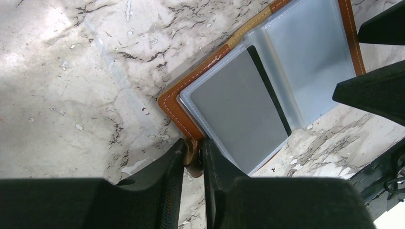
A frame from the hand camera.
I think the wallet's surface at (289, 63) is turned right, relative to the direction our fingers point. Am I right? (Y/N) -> Y
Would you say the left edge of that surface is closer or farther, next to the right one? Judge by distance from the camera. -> closer
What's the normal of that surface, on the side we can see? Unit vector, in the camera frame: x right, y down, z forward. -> (0.27, 0.31, -0.91)
